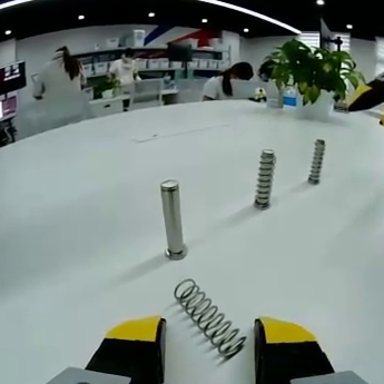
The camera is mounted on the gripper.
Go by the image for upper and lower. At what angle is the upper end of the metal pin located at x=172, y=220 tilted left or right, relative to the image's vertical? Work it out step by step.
Ends: upper x=169, y=180; lower x=176, y=259
Result: left by 5°
